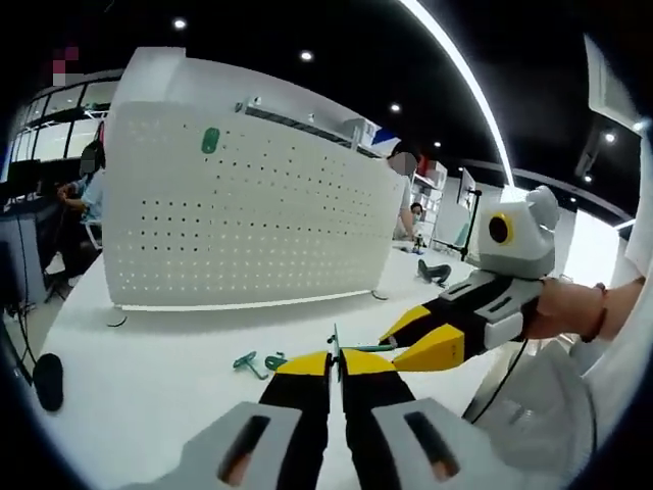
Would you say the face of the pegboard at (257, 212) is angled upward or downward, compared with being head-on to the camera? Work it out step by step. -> Normal (right, down, forward): (0.56, 0.31, -0.77)
Result: down
